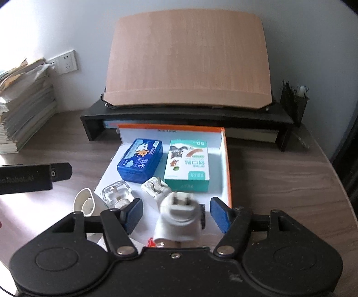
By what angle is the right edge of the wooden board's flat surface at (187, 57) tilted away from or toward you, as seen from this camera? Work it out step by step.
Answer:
Normal (right, down, forward): x=-0.14, y=0.08, z=-0.99
Result: Toward by 6°
